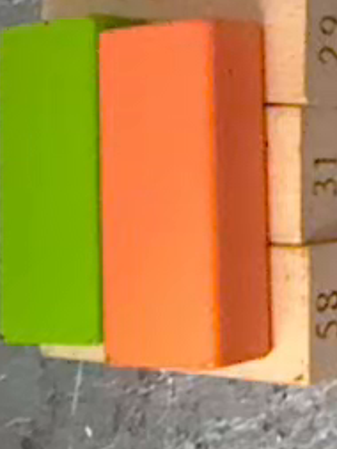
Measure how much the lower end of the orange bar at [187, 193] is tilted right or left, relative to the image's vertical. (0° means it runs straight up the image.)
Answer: 1 deg left
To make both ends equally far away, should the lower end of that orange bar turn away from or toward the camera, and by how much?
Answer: Turn it 2 deg toward the camera
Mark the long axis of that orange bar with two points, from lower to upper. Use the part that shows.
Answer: [185, 371] and [188, 20]
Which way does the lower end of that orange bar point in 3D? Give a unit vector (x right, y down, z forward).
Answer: (0.01, 1.00, 0.05)
